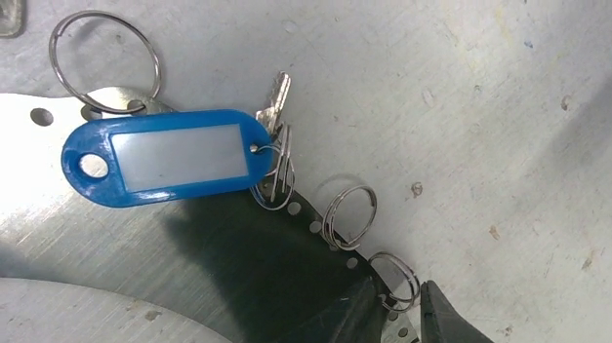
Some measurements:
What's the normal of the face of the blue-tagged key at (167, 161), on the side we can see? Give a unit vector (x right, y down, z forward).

x=0.25, y=0.13, z=-0.96

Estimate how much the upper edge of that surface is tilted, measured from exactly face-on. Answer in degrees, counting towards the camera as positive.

7

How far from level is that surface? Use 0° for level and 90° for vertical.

1°

